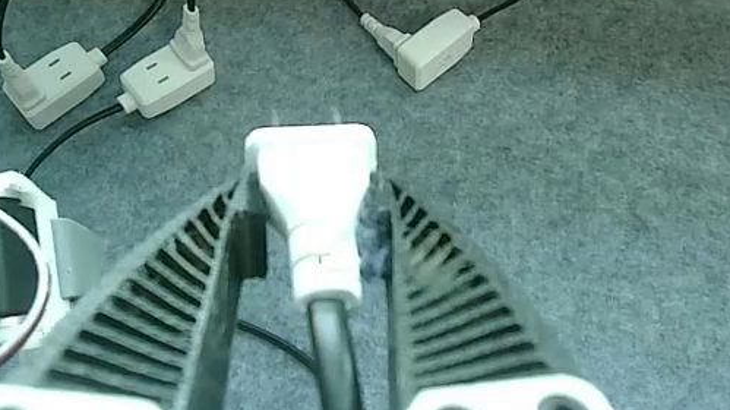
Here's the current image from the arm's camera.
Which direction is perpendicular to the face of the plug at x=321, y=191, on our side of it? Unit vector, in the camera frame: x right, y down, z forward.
x=0.01, y=-0.60, z=-0.80
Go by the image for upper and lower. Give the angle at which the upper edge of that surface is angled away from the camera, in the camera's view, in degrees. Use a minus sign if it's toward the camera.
38
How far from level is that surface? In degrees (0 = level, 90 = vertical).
19 degrees
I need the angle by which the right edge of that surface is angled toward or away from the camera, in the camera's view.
toward by 3 degrees
